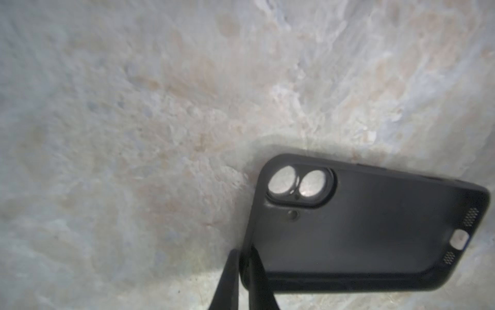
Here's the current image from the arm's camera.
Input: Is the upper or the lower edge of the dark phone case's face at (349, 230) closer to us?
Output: upper
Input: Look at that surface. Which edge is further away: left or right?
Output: right
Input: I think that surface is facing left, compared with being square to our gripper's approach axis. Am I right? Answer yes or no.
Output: no
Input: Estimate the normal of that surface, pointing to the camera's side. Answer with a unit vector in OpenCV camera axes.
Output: [0.19, 0.23, -0.95]
